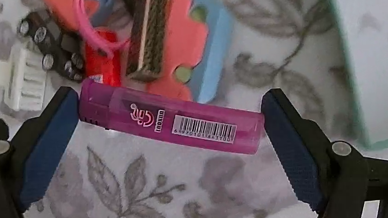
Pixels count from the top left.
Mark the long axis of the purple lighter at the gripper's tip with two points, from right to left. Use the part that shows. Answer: column 261, row 135 and column 78, row 98
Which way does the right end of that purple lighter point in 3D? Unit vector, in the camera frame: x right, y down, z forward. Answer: [0.98, 0.19, 0.05]
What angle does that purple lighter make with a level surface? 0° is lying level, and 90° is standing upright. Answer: 19 degrees
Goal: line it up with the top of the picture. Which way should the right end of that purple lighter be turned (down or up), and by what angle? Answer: turn it up by 11 degrees
